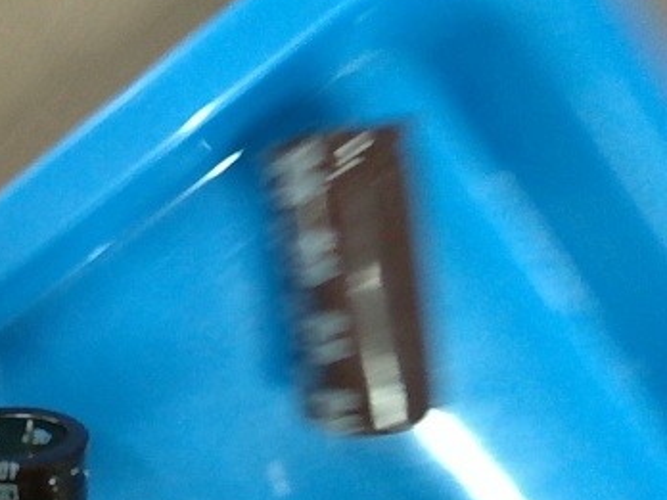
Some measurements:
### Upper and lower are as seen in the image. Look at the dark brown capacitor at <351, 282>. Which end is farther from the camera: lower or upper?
Lower

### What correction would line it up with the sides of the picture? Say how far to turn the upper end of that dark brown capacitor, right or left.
Turn it 7 degrees right

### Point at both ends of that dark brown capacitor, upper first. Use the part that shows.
<331, 131> and <370, 433>

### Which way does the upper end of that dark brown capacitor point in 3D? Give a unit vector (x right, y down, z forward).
(-0.14, -0.98, -0.15)

